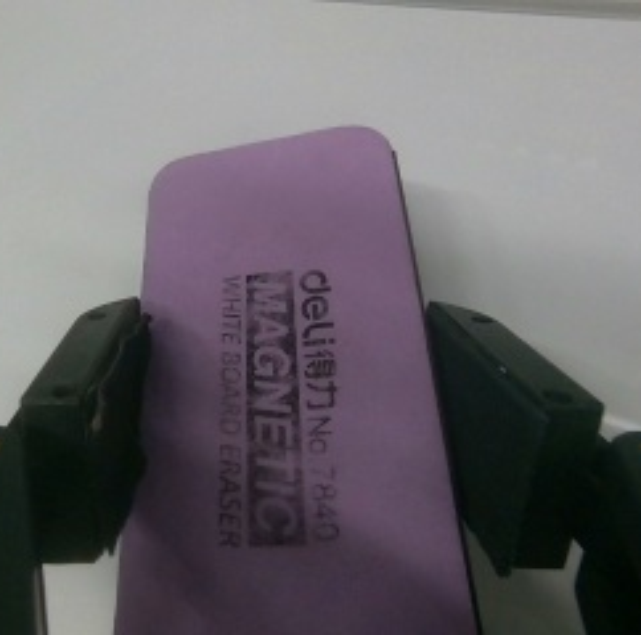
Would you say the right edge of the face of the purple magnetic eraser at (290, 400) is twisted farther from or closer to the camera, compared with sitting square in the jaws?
closer to the camera
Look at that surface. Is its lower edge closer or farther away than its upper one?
closer
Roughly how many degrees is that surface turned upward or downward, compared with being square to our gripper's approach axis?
upward by 43 deg
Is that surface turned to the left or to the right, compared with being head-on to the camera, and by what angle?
to the left by 8 deg
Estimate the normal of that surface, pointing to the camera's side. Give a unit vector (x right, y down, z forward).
(-0.09, -0.42, -0.90)
